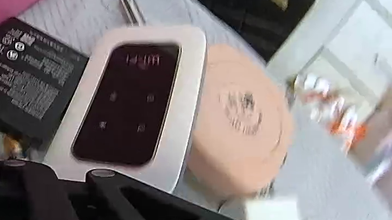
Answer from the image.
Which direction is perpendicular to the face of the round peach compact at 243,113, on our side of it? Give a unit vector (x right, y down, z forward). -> x=0.49, y=-0.46, z=-0.74
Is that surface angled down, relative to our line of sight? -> No
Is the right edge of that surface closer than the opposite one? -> No
